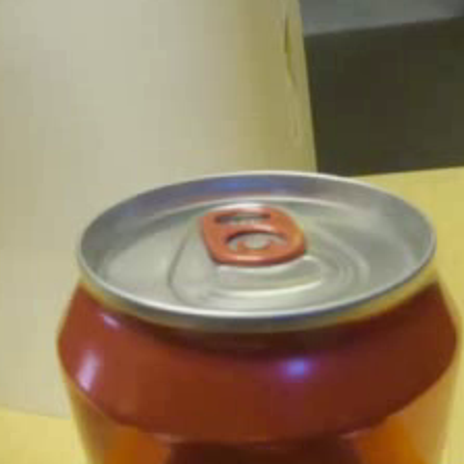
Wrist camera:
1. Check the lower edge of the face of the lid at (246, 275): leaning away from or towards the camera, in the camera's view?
Towards the camera.
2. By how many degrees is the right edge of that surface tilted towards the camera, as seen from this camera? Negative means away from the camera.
5
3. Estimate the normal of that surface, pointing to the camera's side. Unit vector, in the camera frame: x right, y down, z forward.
(-0.06, -0.87, -0.49)
